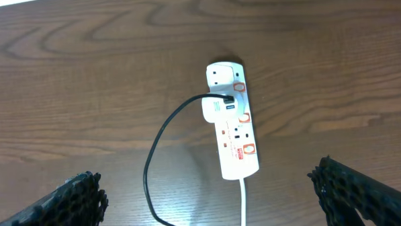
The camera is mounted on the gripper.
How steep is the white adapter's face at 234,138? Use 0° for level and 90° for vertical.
2 degrees
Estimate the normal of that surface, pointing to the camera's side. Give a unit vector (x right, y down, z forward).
(-0.07, -0.02, -1.00)
